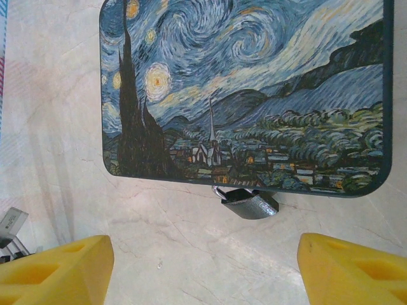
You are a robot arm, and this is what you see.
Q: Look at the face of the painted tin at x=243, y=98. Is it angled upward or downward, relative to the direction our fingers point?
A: Up
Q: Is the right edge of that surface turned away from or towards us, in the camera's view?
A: Towards
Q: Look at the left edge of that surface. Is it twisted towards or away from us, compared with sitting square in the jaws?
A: Away
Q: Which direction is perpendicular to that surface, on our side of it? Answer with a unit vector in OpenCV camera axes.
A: (-0.58, 0.04, -0.82)
